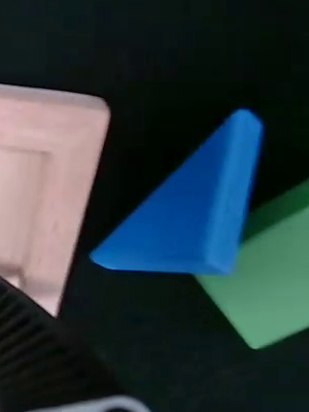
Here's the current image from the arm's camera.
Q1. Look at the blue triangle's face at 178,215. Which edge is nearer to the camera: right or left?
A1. Right.

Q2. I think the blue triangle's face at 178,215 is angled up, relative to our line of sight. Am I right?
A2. Yes.

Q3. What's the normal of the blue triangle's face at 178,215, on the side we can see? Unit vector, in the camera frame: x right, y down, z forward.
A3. x=-0.70, y=-0.40, z=-0.59

